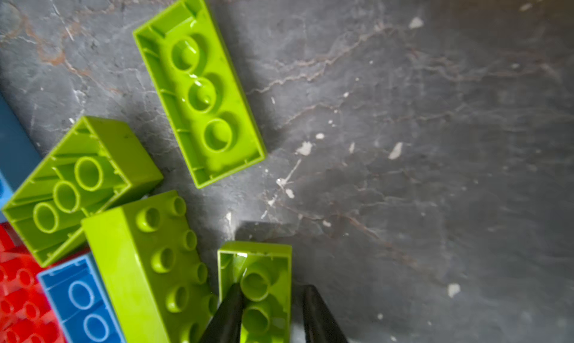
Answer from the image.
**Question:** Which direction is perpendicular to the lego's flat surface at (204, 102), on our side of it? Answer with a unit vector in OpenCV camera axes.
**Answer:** x=-0.06, y=0.08, z=-0.99

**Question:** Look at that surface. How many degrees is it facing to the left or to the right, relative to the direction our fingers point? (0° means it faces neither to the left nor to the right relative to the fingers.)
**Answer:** to the left by 8 degrees

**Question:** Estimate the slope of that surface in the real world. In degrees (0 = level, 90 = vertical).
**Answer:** 3 degrees

